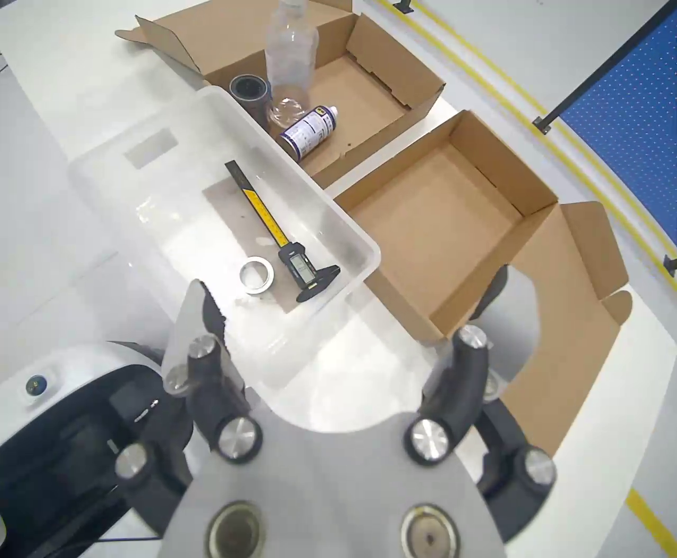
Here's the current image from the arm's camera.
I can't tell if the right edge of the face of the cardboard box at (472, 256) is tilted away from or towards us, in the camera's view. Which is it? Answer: Away from us.
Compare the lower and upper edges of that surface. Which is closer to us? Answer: The lower edge.
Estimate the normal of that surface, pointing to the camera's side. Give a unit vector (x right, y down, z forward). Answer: x=0.16, y=-0.24, z=-0.96
